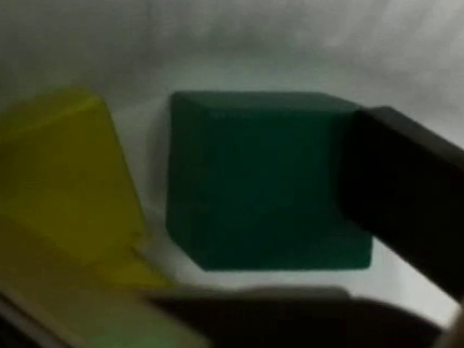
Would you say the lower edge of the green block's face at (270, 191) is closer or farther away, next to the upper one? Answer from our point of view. Farther away
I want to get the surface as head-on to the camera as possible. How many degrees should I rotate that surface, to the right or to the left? Turn it to the left by 22°
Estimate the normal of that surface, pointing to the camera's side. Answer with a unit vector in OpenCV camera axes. x=0.33, y=0.24, z=-0.91
